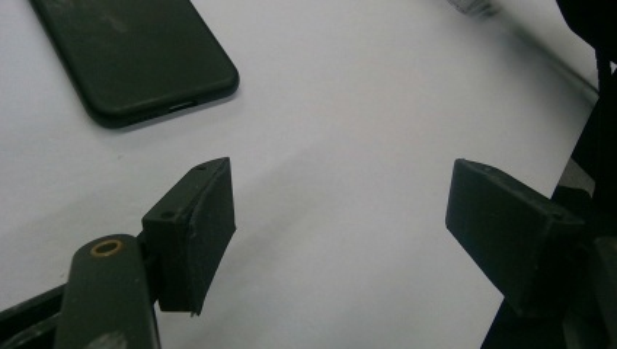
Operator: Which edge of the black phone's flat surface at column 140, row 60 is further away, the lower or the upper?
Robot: Upper
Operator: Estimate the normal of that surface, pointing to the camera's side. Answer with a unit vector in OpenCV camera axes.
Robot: [0.34, -0.42, -0.84]
